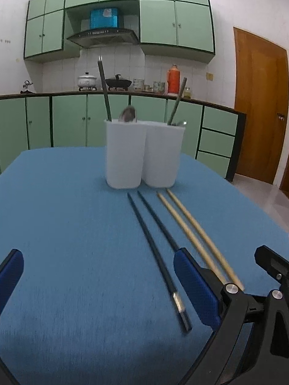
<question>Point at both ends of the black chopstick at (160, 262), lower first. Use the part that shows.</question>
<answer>(189, 331) and (127, 193)</answer>
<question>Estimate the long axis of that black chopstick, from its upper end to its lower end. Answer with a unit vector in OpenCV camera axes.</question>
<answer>x=0.31, y=0.46, z=-0.83</answer>
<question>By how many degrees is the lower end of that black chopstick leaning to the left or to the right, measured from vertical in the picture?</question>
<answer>24 deg to the right.</answer>
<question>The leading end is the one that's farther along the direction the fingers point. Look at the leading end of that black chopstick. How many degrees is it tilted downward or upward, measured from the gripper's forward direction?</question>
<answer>13 deg upward.</answer>
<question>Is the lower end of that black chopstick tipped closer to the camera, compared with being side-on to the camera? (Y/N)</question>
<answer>Y</answer>
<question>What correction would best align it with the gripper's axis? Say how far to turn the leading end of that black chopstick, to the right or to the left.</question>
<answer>Turn it 5 deg to the right.</answer>
